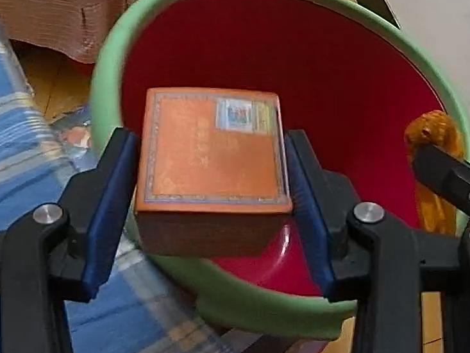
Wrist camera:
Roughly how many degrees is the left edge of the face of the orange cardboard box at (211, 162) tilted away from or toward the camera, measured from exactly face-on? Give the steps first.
Normal (right, down, forward): (0.07, -0.43, -0.90)
Result: toward the camera by 1°
